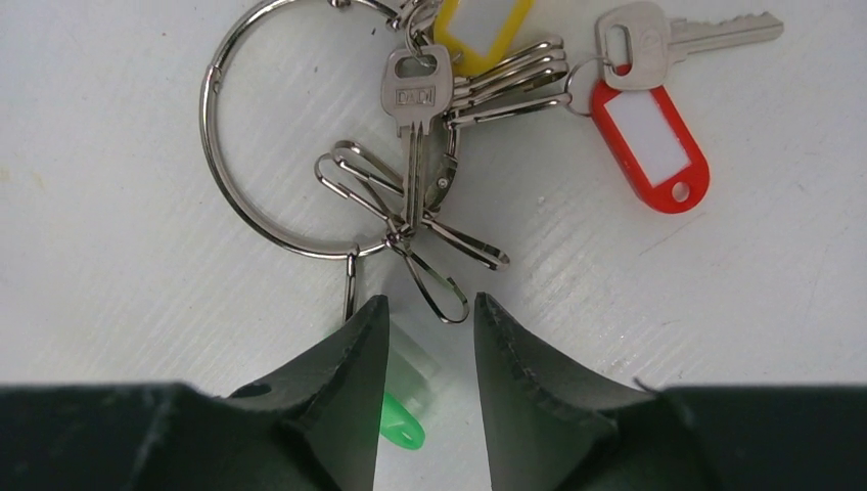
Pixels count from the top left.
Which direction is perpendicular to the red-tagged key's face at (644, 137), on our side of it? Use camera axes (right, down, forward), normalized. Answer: [-0.05, 0.13, -0.99]
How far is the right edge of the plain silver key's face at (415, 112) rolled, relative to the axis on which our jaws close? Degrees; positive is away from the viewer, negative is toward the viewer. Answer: -23
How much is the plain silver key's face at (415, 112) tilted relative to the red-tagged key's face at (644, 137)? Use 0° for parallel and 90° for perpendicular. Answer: 21°
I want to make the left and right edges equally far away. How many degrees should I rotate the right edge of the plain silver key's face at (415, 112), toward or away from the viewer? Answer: turn it 26° away from the viewer
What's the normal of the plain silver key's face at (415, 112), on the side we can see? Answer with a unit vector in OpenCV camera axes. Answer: [-0.40, 0.12, -0.91]
